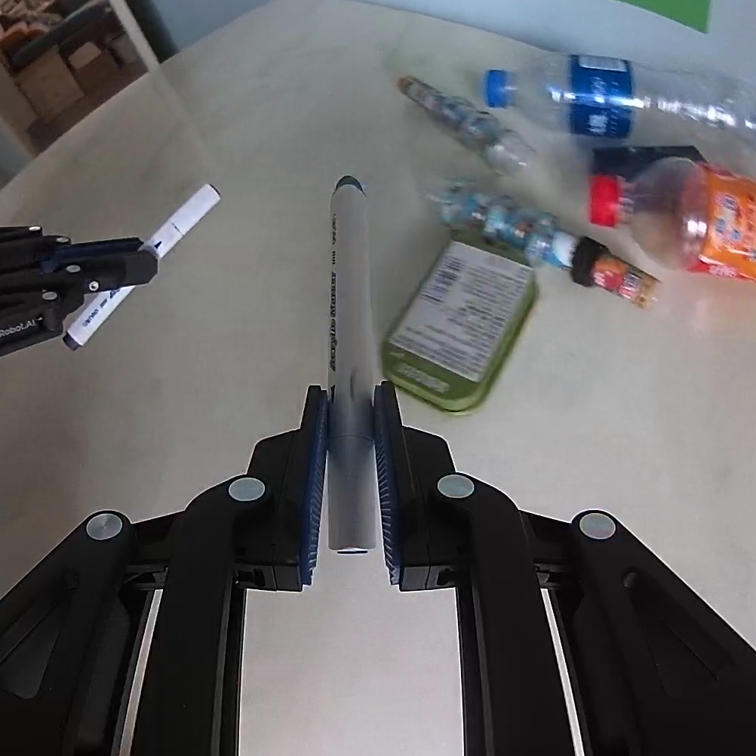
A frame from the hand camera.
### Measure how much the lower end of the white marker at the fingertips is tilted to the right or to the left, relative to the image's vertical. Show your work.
Ends: lower column 350, row 552; upper column 351, row 176
Result: 0°

